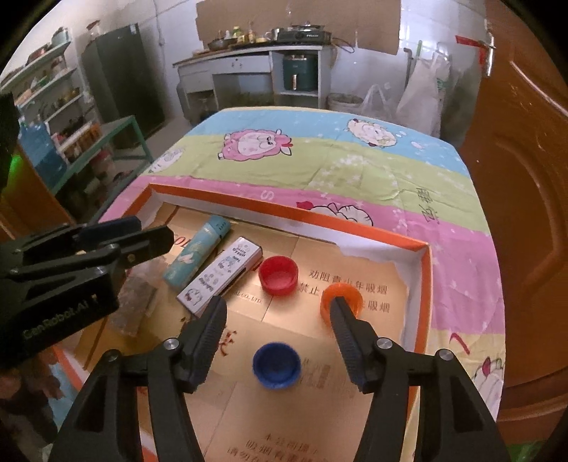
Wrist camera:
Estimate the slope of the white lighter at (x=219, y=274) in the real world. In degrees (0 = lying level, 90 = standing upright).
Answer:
4 degrees
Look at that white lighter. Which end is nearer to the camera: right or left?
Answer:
left
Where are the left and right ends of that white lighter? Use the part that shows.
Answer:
(x=183, y=306) and (x=256, y=242)
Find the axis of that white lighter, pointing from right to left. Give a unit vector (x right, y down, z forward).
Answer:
(-0.64, 0.57, -0.52)
